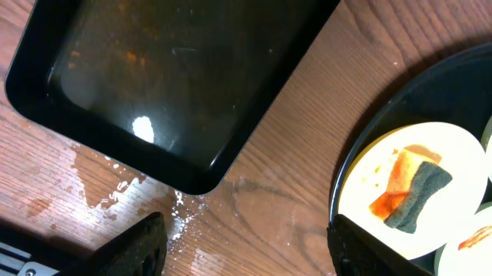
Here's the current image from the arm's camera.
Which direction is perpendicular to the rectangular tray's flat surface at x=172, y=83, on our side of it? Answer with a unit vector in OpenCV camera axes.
[0.11, 0.31, -0.95]
